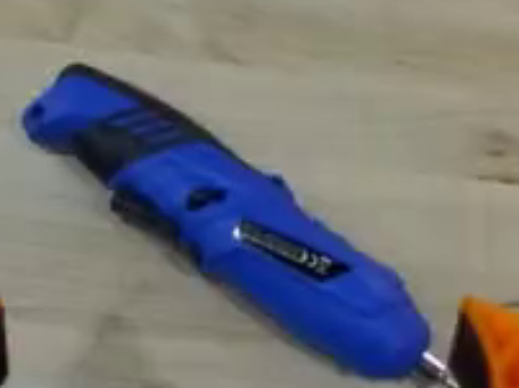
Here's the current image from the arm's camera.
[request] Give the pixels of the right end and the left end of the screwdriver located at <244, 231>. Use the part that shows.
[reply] <444, 385> and <45, 79>
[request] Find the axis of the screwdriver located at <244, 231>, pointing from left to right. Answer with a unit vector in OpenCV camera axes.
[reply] [0.79, 0.60, -0.13]
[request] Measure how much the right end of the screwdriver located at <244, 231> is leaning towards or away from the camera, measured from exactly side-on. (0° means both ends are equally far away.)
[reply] Towards by 7°.
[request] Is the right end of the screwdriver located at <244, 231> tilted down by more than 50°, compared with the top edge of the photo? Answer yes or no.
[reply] No.
